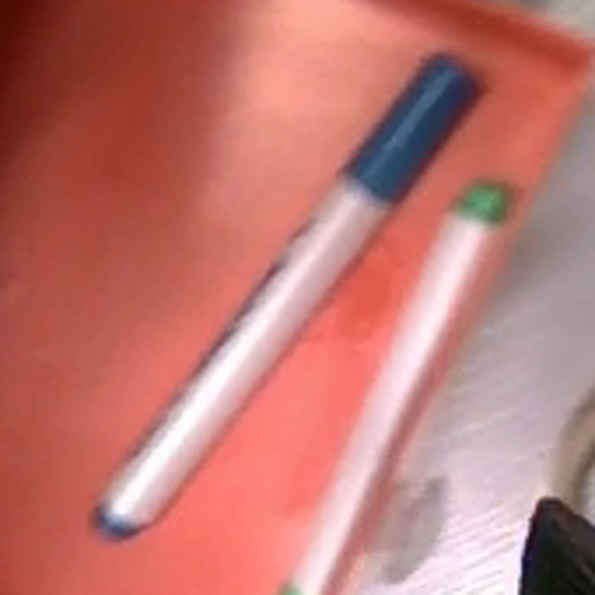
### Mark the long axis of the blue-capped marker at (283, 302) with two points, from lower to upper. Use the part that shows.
(105, 535) and (462, 65)

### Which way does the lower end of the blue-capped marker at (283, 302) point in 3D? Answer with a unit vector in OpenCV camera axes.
[-0.58, 0.76, 0.28]

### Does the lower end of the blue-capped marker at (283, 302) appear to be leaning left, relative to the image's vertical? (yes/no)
yes

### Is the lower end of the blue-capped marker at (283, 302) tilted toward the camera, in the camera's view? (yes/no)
no

